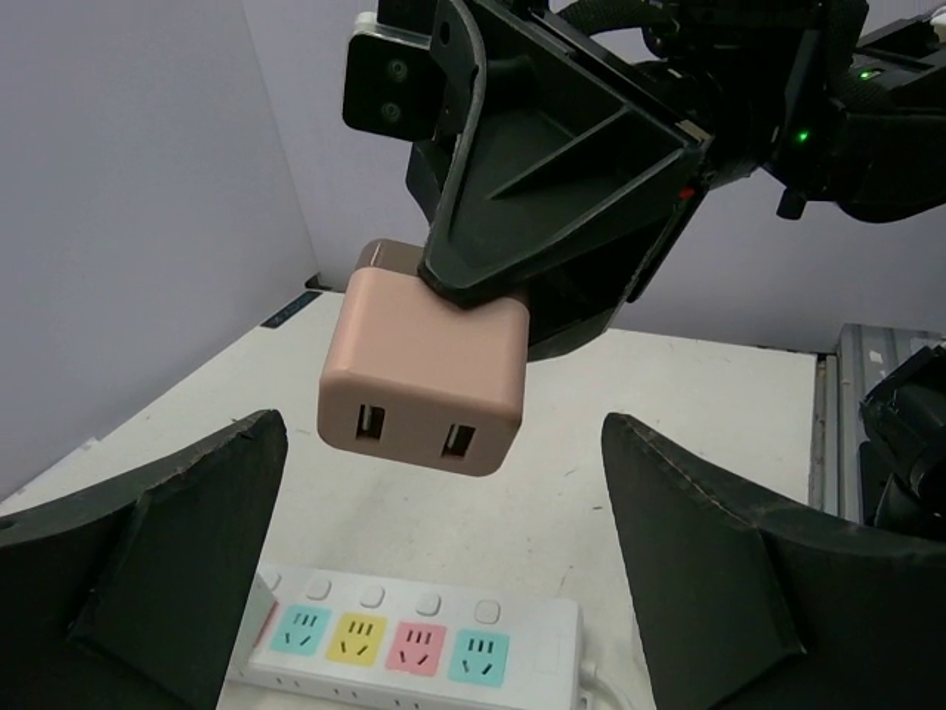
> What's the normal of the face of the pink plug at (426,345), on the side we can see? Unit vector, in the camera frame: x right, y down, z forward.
x=0.21, y=-0.56, z=-0.80
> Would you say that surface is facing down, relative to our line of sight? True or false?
false
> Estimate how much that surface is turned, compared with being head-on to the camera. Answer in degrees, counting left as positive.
-10
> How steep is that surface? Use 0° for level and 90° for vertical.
28 degrees
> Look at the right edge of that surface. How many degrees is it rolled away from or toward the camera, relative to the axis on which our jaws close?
12 degrees away
